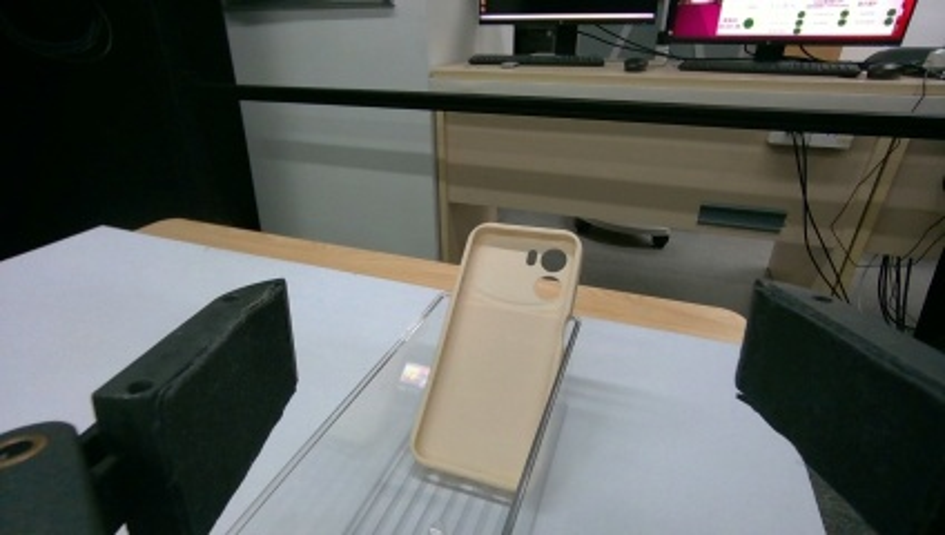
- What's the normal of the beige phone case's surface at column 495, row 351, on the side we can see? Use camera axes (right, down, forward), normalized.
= (-0.18, -0.46, -0.87)
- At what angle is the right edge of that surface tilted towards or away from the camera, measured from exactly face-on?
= 9° towards the camera.
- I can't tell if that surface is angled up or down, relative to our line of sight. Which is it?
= Up.
